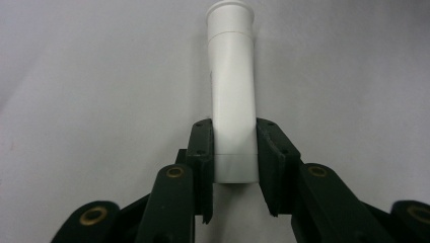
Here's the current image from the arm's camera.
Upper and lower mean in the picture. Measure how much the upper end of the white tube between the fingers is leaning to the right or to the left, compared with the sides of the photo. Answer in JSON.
{"direction": "left", "degrees": 4}

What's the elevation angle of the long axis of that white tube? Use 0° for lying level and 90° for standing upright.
4 degrees

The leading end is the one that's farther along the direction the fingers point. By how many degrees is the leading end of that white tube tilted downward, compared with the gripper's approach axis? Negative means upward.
-58

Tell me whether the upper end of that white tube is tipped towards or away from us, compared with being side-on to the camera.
away

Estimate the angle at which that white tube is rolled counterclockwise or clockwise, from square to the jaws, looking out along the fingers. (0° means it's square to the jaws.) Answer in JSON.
{"direction": "CCW", "degrees": 3}

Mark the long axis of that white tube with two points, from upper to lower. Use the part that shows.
(226, 1) and (238, 183)

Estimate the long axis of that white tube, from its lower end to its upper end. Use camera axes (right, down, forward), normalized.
x=-0.04, y=-0.97, z=0.25

